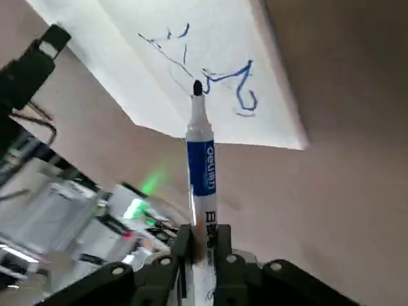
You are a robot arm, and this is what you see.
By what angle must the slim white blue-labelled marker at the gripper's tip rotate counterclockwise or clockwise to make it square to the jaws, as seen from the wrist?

Turn it 1 deg clockwise.

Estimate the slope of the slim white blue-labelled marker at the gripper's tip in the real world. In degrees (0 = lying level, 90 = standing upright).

39 deg.

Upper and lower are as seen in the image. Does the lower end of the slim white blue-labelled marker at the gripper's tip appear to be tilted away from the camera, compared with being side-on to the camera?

Yes.

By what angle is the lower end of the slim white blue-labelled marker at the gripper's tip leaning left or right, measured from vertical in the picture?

2 deg right.

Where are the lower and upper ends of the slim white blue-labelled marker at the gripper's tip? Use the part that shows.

(207,304) and (197,80)

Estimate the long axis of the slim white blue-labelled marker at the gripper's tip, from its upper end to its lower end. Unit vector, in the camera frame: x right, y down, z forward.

x=0.04, y=0.97, z=0.22

